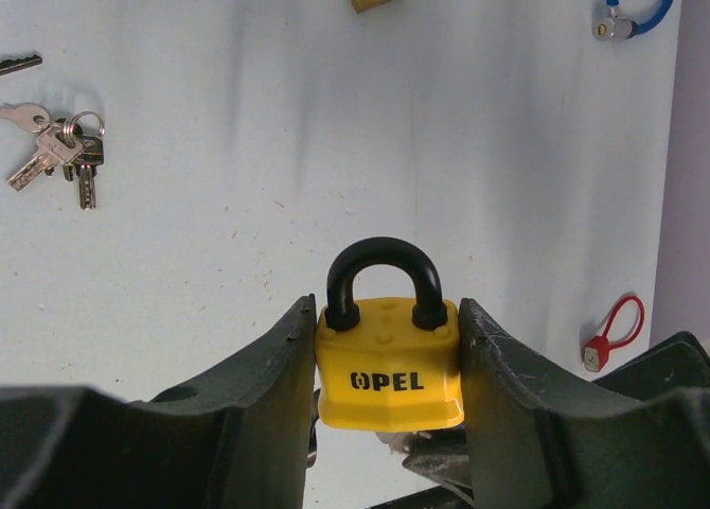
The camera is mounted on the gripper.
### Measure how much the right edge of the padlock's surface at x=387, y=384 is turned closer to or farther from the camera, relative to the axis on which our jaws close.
closer to the camera by 1 deg

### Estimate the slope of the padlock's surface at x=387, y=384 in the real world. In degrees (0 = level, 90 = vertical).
38 deg

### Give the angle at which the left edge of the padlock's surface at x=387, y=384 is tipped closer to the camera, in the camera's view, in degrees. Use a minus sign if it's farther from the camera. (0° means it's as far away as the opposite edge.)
-2

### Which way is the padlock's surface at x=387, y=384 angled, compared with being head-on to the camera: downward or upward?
downward

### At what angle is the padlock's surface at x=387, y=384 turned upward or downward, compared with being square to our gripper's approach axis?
upward by 31 deg

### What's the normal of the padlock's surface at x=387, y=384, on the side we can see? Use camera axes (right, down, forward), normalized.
x=-0.10, y=0.32, z=-0.94

